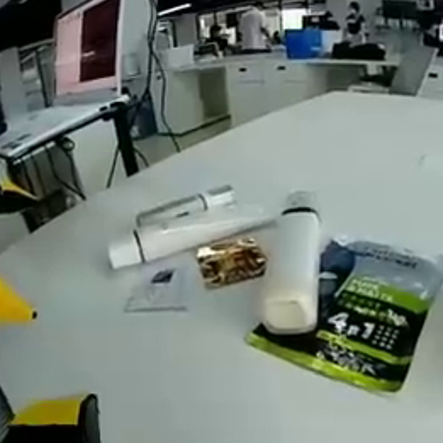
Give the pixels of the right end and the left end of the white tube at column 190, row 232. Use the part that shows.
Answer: column 272, row 209 and column 108, row 256
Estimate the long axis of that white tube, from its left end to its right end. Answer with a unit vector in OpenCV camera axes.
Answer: (0.92, -0.25, 0.30)
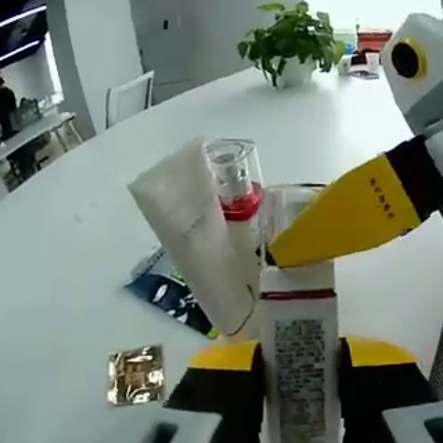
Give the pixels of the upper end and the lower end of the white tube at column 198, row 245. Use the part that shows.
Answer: column 160, row 153 and column 243, row 333
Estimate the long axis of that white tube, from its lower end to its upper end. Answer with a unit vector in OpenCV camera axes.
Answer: (-0.30, -0.80, -0.53)
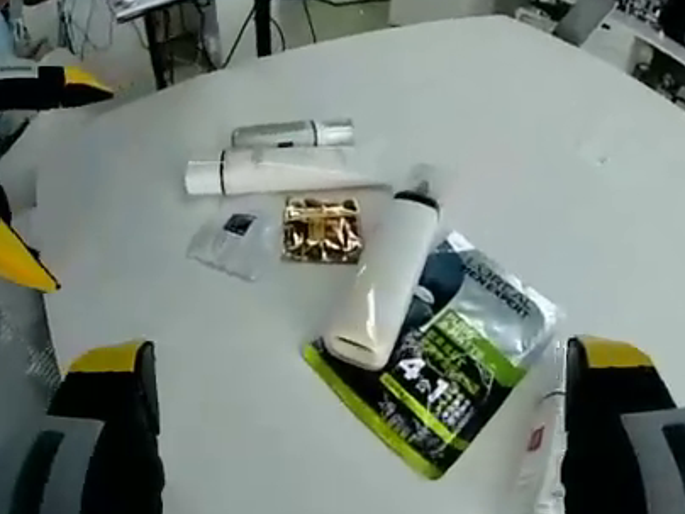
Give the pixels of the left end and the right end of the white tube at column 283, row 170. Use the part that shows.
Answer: column 185, row 176 and column 381, row 166
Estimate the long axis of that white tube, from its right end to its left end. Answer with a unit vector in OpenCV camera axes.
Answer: (-0.96, 0.11, -0.25)
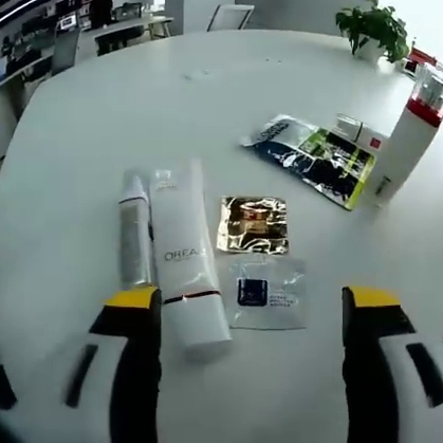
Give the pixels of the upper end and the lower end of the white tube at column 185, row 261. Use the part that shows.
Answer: column 174, row 161 and column 207, row 357
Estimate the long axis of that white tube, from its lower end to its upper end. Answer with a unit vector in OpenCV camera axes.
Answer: (-0.21, -0.77, 0.61)
